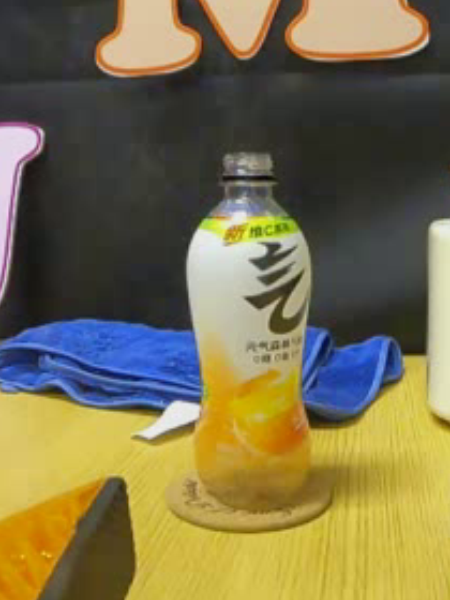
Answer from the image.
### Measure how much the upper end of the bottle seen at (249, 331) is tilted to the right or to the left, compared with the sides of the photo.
2 degrees to the left

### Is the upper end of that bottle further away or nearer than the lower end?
Nearer

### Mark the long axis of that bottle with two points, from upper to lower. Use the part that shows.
(244, 152) and (258, 509)

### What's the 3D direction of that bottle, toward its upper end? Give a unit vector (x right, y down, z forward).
[-0.03, -0.97, -0.26]

